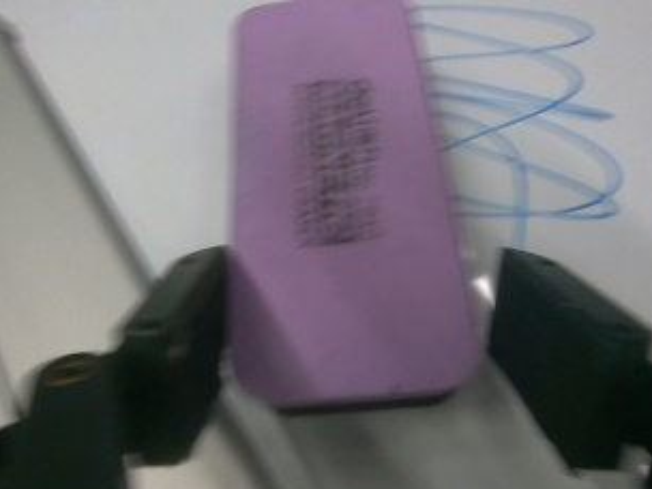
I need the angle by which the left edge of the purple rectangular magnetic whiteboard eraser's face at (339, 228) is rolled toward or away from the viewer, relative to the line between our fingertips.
Away by 3°.

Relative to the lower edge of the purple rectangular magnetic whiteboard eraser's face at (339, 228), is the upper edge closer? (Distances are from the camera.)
Nope.

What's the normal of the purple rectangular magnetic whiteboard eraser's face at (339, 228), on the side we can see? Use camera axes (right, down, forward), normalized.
[-0.02, -0.43, -0.90]

